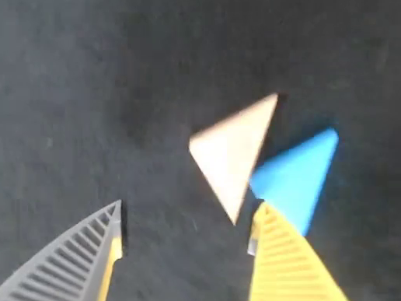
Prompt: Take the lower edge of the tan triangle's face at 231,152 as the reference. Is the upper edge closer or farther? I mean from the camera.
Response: Closer.

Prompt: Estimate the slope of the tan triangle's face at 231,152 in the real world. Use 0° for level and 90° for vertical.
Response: 2°.

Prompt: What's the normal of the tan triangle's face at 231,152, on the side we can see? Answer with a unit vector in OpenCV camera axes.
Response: (-0.03, 0.26, -0.96)

